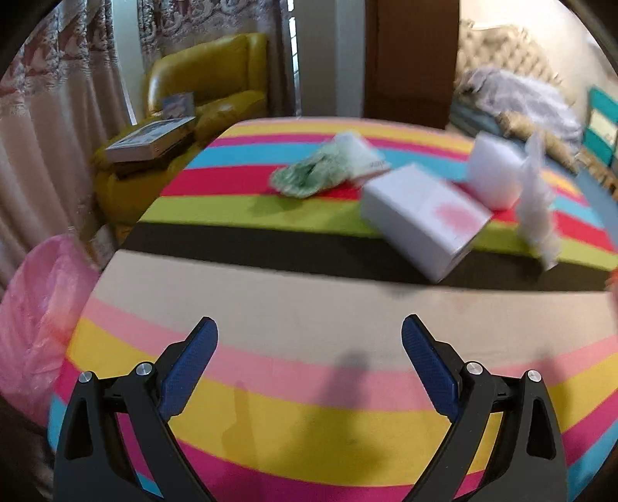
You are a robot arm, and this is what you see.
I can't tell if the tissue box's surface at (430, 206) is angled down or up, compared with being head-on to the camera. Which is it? Up
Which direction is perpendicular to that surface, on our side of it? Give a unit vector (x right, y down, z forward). (-0.05, -0.63, -0.78)
